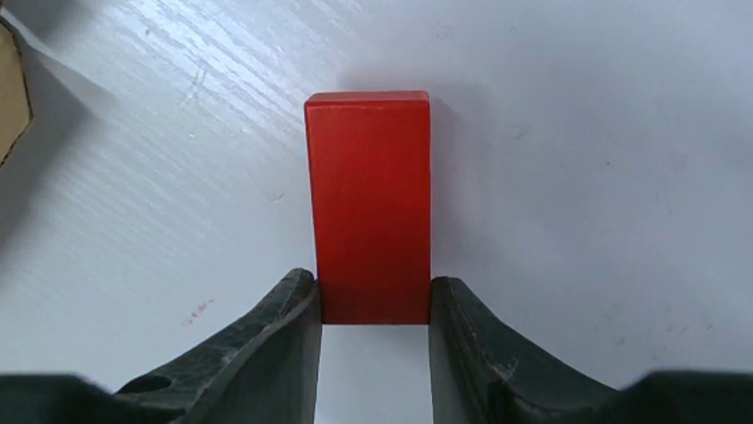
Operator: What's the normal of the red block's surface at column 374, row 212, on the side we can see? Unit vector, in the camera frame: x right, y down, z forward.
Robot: x=-0.05, y=0.37, z=-0.93
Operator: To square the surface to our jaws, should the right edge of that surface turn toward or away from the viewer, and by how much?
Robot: Turn it 2° away from the viewer
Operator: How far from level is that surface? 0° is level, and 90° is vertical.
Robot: 4°
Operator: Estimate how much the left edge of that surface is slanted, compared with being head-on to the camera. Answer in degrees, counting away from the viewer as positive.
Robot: 3
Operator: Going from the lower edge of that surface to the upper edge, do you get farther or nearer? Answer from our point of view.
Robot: Nearer
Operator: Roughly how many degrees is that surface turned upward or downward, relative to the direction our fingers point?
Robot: 28° up
